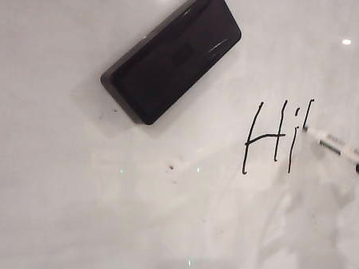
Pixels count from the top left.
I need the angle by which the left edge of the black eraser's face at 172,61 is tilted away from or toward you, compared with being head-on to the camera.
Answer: 25° toward
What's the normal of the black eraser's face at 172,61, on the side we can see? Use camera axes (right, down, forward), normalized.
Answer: x=0.44, y=0.09, z=-0.89
